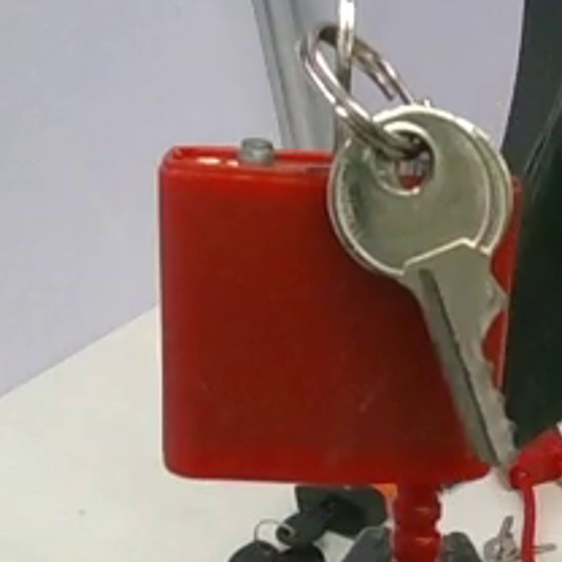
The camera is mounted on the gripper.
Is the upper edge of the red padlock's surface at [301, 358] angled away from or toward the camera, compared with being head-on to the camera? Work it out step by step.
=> Normal (right, down, forward): x=-0.04, y=0.22, z=-0.98
Result: toward
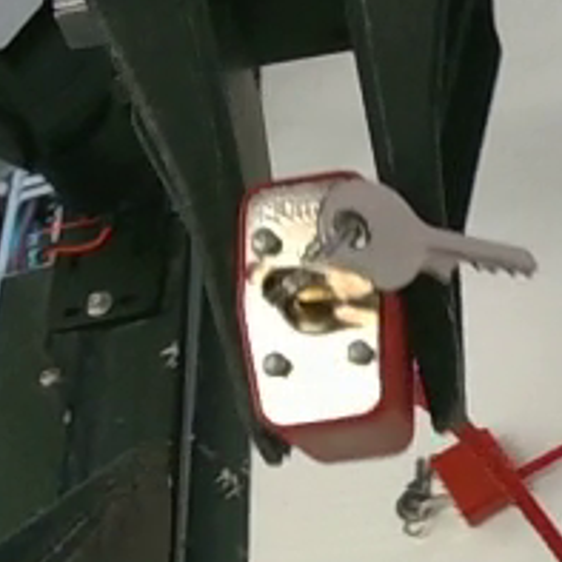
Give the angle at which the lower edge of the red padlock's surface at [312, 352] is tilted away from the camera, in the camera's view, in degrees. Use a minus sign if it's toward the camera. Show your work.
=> Normal (right, down, forward): x=-0.15, y=0.04, z=-0.99
Result: 6
